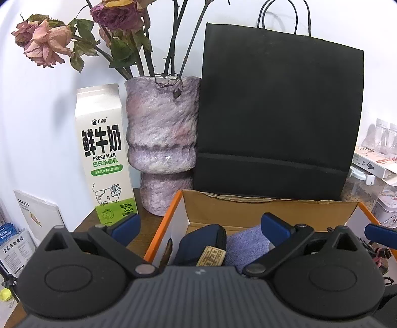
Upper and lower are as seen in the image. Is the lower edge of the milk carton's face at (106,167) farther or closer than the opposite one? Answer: farther
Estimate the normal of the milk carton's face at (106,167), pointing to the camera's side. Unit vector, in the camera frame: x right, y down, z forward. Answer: [0.45, 0.34, -0.83]
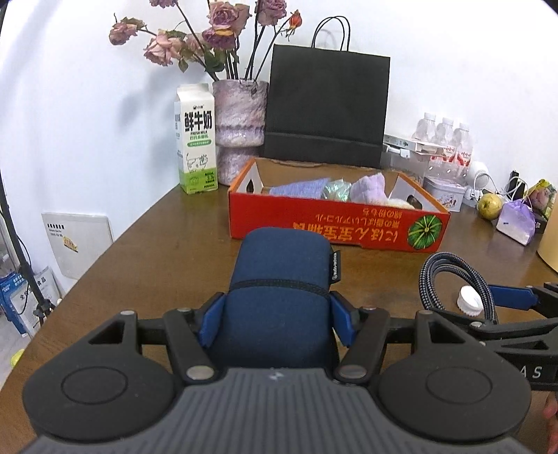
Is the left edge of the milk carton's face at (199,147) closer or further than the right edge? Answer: closer
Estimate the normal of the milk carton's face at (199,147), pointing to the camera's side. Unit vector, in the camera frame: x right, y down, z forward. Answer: [0.53, 0.39, -0.75]
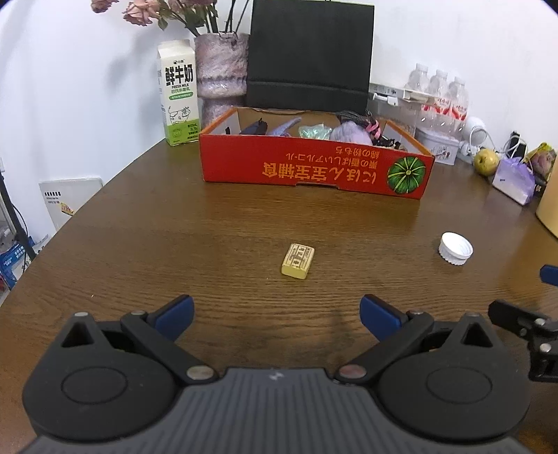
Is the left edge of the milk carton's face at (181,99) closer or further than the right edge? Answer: closer
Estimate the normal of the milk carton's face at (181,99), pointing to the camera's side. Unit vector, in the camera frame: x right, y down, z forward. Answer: [0.53, 0.49, -0.69]
